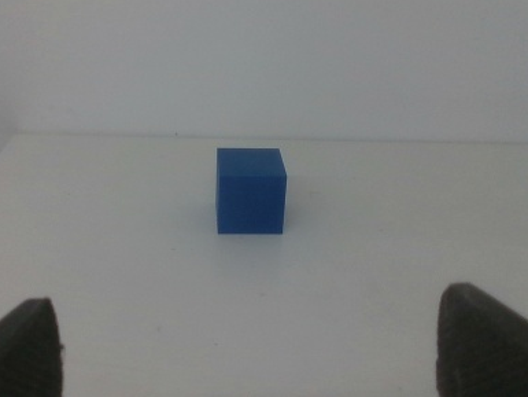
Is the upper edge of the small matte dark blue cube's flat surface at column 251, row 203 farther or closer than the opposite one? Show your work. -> Normal (right, down, forward): (0.09, 0.55, -0.83)
Result: Closer
